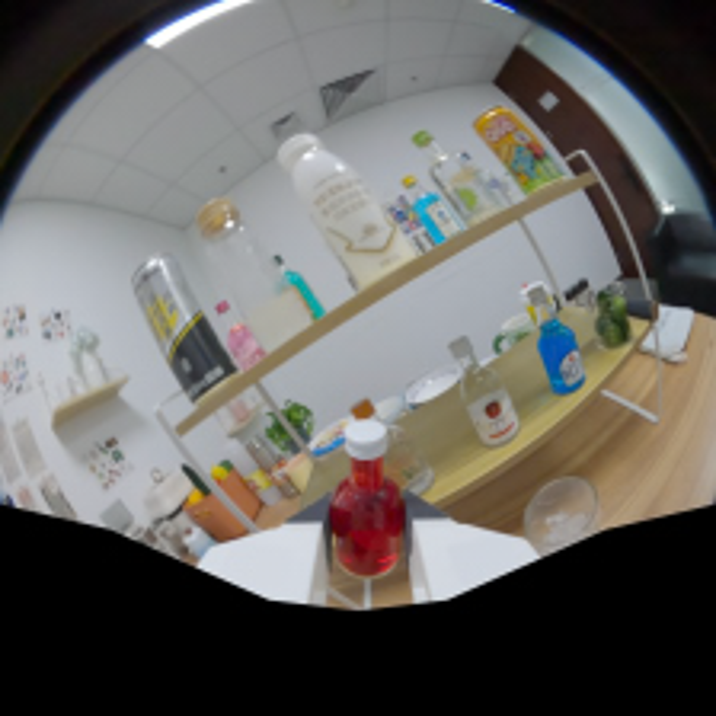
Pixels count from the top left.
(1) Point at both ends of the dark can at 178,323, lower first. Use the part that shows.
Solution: 213,386 and 150,258
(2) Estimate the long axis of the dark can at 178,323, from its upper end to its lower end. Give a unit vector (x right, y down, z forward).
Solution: [0.52, 0.84, 0.13]
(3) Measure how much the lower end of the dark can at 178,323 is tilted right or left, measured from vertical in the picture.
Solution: 26 degrees right
